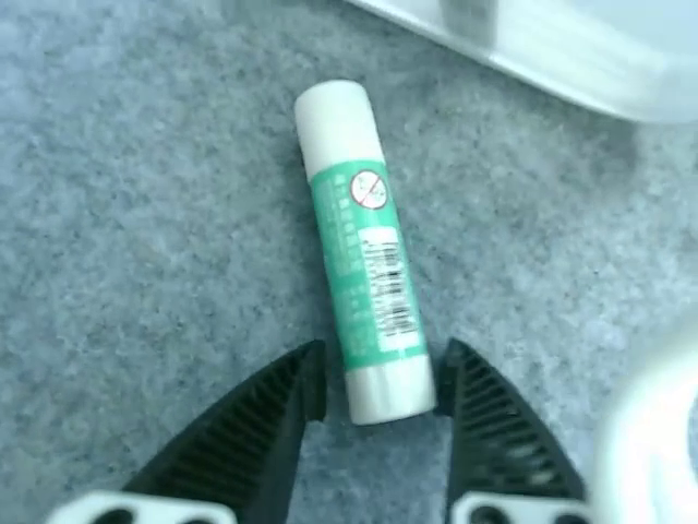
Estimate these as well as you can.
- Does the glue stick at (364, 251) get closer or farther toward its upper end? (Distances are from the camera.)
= Farther
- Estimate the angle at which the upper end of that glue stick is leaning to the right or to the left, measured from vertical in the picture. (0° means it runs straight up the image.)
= To the left by 12°
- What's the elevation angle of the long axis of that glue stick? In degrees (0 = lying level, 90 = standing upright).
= 2°
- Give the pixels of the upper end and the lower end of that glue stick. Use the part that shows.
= (328, 80) and (398, 419)
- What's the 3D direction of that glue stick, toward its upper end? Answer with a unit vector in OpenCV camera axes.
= [-0.19, -0.96, 0.18]
